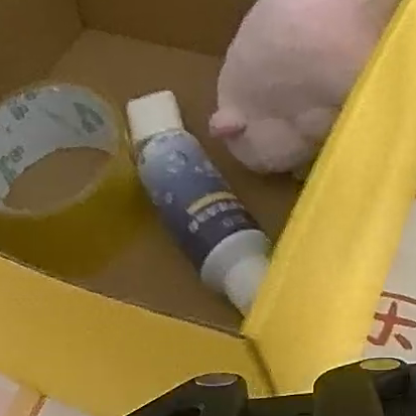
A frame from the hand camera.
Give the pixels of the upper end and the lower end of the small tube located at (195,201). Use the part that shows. (137,95) and (259,304)
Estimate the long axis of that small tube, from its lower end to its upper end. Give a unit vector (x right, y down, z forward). [-0.41, -0.65, 0.63]
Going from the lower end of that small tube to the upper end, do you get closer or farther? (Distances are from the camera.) Farther
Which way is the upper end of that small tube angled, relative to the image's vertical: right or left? Left
